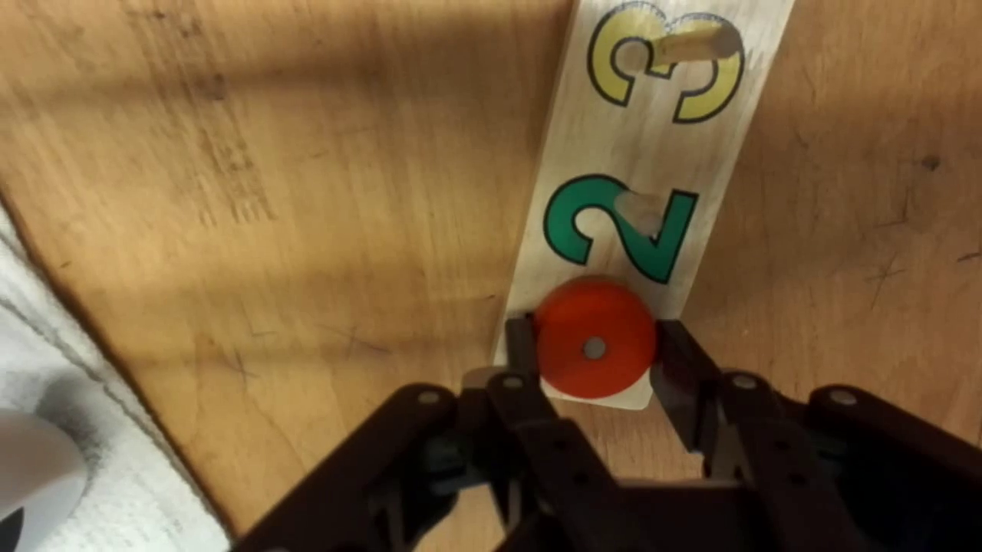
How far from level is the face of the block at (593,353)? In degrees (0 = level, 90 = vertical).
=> 13°
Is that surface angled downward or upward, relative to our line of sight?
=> Downward
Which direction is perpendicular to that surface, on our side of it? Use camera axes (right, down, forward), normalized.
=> [-0.02, 0.14, -0.99]
